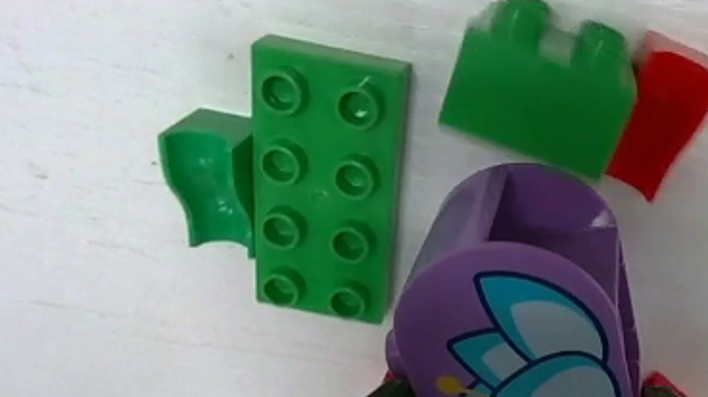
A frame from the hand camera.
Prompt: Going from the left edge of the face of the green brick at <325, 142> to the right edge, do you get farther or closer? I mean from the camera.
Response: closer

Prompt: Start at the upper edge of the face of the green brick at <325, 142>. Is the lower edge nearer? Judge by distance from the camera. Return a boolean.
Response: false

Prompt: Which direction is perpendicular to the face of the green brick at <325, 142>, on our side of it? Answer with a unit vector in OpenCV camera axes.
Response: x=-0.26, y=0.41, z=-0.88

